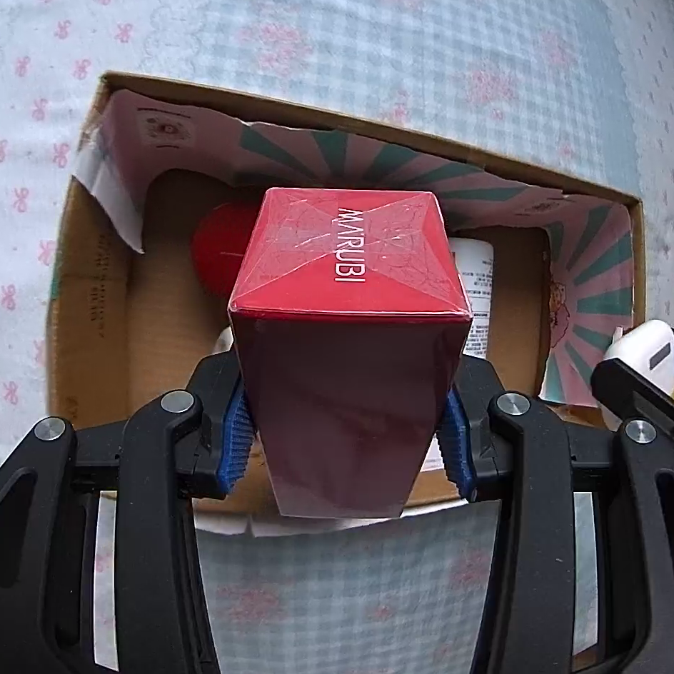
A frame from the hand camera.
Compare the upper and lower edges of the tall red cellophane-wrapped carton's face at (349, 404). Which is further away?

the lower edge

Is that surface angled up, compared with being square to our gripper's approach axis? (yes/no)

no

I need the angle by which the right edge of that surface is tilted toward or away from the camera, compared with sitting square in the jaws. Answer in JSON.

{"direction": "toward", "degrees": 2}

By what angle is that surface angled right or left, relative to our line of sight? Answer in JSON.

{"direction": "left", "degrees": 2}

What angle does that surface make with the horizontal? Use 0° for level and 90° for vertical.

45°

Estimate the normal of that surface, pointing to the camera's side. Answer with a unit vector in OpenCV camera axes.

[-0.04, 0.73, -0.69]

